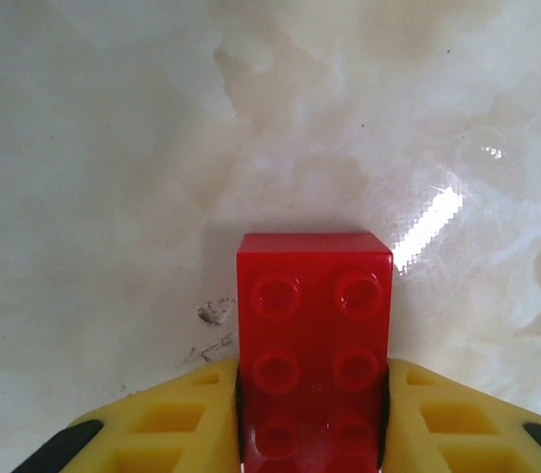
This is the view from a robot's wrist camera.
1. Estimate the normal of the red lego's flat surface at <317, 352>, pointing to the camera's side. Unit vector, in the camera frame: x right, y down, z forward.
x=-0.06, y=0.17, z=-0.98
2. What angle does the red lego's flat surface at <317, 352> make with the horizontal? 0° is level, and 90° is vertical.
3°
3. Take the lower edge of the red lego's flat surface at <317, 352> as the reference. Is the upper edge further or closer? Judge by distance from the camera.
Closer
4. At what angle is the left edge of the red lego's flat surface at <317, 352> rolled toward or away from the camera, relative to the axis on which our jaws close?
2° toward
